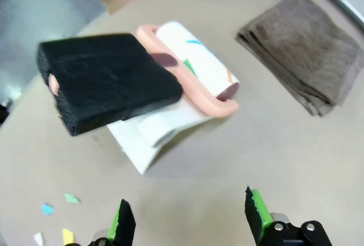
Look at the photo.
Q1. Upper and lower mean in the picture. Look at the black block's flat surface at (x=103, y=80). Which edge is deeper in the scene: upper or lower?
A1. upper

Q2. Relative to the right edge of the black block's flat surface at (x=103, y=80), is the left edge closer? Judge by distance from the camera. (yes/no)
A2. yes

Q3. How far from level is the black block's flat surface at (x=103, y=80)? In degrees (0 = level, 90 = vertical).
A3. 45 deg

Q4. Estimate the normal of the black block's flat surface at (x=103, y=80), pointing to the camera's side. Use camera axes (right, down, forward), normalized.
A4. x=0.52, y=-0.53, z=-0.67

